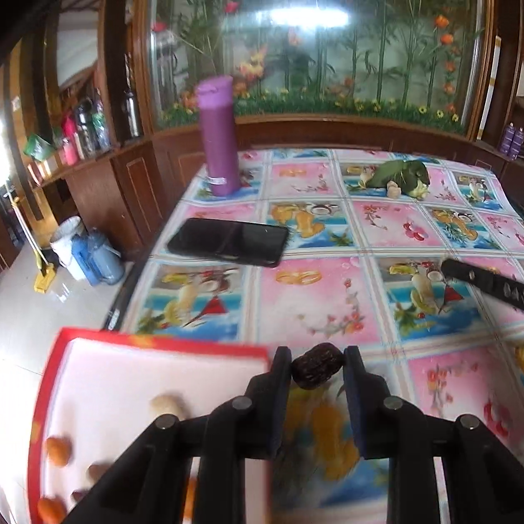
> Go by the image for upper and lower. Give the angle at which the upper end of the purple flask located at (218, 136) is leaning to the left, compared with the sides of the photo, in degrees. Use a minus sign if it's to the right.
6
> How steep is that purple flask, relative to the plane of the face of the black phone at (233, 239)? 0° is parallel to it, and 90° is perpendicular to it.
87°
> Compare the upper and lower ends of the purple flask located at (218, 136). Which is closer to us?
upper
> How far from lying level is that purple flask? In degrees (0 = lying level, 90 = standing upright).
90°
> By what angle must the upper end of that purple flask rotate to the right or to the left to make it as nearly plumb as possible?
0°
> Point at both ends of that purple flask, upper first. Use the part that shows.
(214, 77) and (226, 195)
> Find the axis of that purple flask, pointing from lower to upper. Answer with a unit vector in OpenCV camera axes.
x=-0.10, y=-0.73, z=-0.68
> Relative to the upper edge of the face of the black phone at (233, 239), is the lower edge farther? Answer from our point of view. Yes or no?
no
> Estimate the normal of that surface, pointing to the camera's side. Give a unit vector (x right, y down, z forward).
x=-0.06, y=-0.71, z=-0.70
